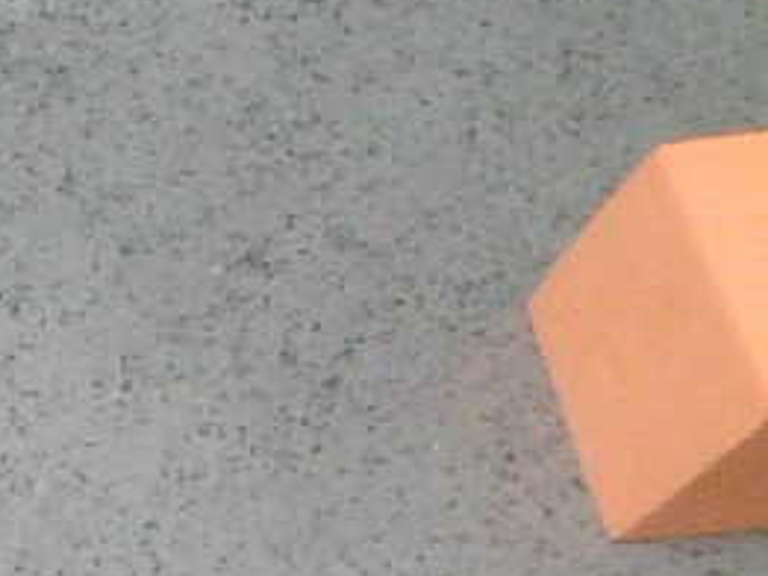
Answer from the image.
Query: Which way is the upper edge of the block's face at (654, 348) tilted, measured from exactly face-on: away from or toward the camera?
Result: Toward
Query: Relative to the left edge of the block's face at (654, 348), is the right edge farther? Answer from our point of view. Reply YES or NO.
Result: NO
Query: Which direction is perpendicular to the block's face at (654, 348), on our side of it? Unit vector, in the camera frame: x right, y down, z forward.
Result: [-0.91, 0.08, -0.41]
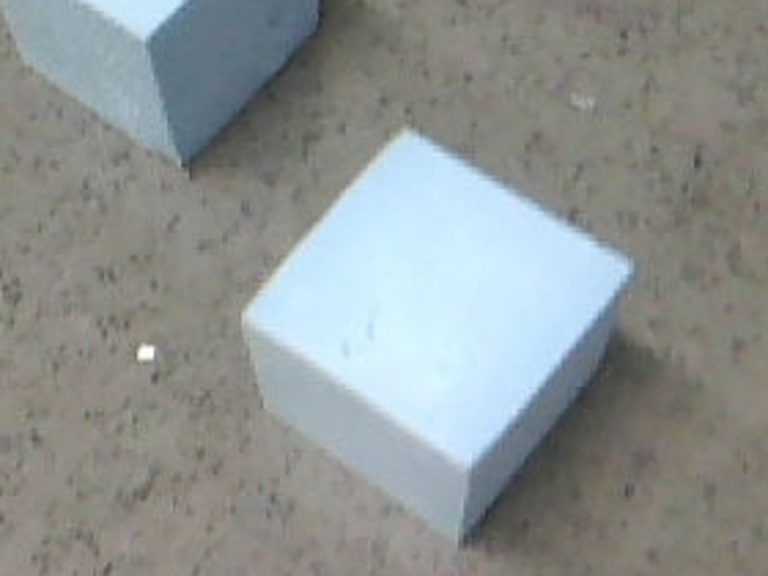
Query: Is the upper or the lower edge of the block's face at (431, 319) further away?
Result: Upper
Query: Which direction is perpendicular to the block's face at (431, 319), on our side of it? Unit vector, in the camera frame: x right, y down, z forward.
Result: [-0.01, -0.44, -0.90]
